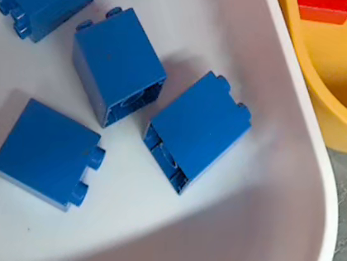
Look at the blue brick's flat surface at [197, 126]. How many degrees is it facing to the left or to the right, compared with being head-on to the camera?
11 degrees right

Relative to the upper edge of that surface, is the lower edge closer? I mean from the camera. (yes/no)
Yes

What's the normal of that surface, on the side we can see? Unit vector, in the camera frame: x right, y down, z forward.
(0.14, -0.27, -0.95)

